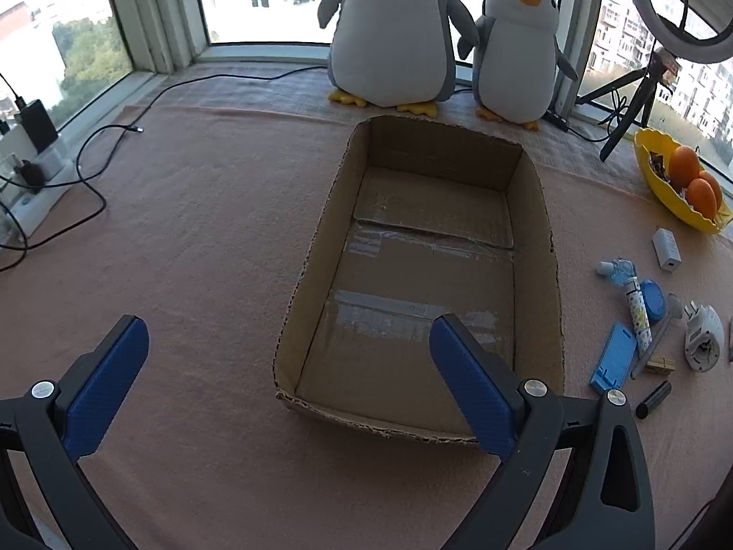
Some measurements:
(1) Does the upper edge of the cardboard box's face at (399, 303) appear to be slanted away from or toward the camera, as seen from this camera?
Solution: away from the camera
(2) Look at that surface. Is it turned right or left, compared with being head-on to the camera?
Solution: right
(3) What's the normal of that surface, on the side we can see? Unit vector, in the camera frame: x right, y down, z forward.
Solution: (0.09, -0.51, -0.86)
